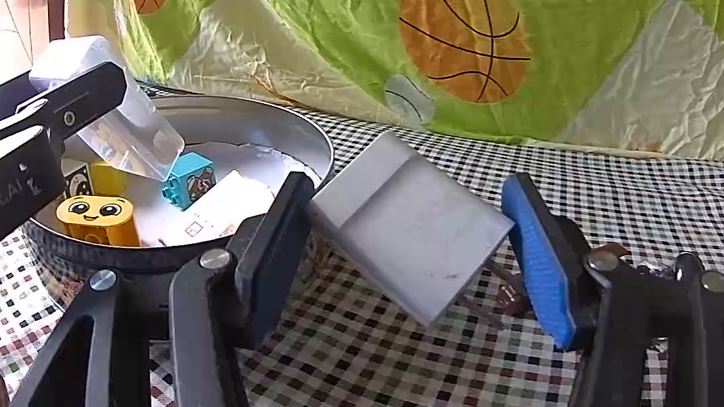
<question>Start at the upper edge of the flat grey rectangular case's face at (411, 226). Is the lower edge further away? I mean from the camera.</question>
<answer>Nope.</answer>
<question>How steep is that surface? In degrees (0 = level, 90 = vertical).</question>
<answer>40°.</answer>
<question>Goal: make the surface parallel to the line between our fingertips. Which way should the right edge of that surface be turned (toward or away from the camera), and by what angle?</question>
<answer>Turn it 4° away from the camera.</answer>
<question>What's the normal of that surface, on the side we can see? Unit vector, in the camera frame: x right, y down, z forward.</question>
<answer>[-0.16, -0.31, -0.94]</answer>
